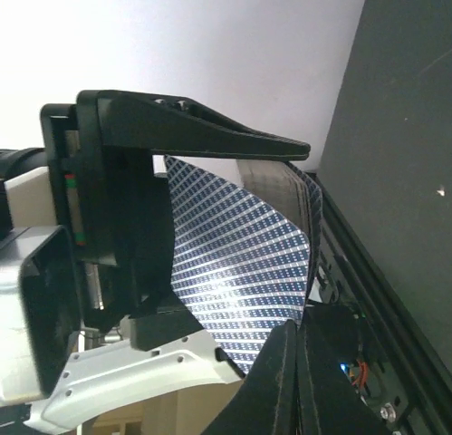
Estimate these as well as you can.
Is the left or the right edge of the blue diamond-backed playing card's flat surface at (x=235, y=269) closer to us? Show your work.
Normal (right, down, forward): (-0.74, 0.01, -0.67)
Result: The right edge.
